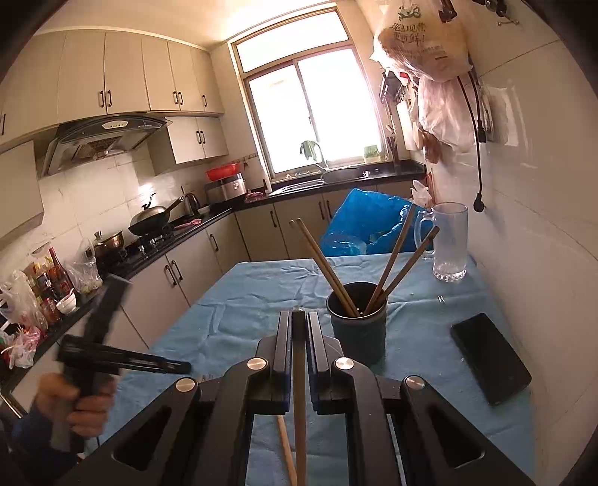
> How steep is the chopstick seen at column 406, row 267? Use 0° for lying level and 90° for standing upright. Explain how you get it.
Ends: upper column 436, row 226; lower column 374, row 307
Axis, lower to upper (right, down, forward): [0.20, -0.71, -0.67]
Up: [-0.23, -0.91, -0.34]
Result: 56 degrees
